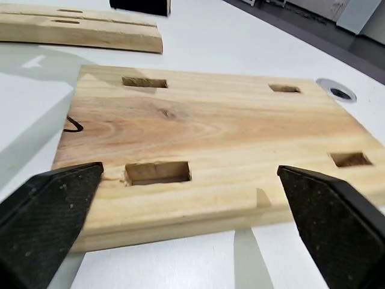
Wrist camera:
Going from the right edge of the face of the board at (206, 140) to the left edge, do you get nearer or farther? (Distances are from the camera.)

nearer

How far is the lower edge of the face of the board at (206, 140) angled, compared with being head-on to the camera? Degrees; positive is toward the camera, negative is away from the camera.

43

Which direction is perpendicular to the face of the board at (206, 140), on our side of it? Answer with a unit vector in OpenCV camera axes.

x=0.15, y=-0.66, z=-0.74

